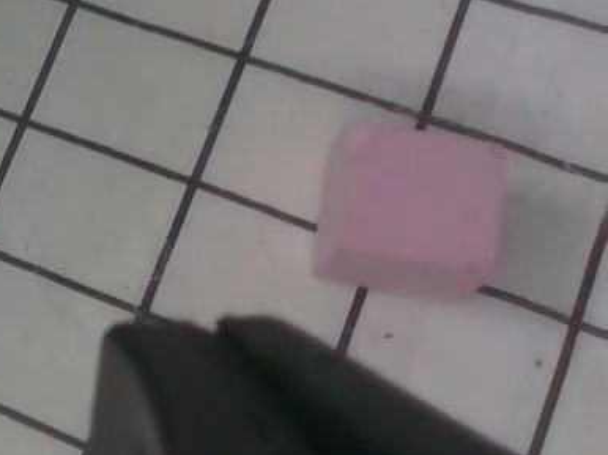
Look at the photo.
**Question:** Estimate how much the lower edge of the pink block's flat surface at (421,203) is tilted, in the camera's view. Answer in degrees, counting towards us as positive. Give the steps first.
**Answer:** Normal (right, down, forward): [0.17, -0.23, -0.96]
Result: 15

